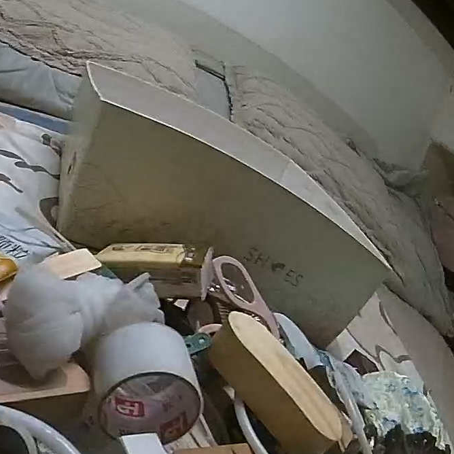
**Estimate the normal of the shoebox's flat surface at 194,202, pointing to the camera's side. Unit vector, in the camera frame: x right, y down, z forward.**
x=0.25, y=0.49, z=-0.84

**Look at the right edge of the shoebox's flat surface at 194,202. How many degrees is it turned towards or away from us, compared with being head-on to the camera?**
13 degrees away.

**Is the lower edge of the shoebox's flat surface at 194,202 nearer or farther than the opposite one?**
Farther.

